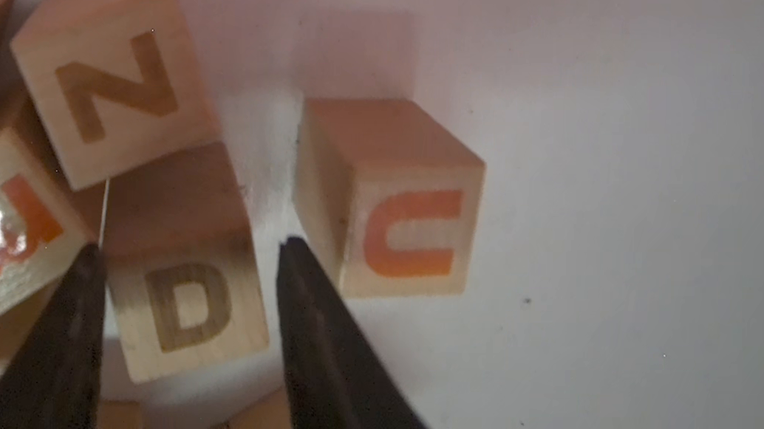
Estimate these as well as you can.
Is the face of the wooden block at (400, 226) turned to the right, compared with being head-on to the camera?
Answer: yes
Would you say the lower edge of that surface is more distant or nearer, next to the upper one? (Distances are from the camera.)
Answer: more distant
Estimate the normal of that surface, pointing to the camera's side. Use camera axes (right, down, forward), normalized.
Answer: [0.40, 0.55, -0.73]
